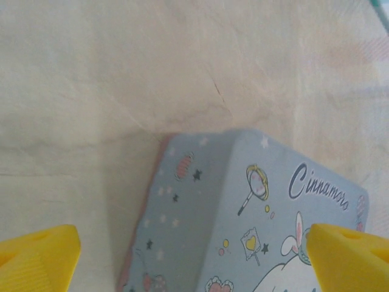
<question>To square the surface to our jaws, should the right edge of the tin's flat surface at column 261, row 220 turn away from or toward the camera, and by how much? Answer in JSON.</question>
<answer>{"turn": "toward", "degrees": 34}</answer>
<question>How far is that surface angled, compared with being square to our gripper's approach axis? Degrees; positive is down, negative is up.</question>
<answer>-21</answer>
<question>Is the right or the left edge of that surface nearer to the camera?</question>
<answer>Left</answer>
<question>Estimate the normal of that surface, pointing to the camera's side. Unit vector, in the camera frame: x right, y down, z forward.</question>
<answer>(0.57, 0.06, -0.82)</answer>
